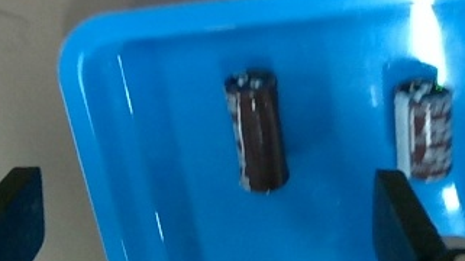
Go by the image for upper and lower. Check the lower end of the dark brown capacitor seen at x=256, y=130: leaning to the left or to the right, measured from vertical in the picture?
Right
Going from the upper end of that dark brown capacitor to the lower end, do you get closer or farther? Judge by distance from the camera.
Farther
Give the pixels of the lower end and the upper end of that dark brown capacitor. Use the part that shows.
x=269, y=191 and x=243, y=71
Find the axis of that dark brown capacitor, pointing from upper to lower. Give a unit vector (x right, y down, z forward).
(0.20, 0.86, 0.46)
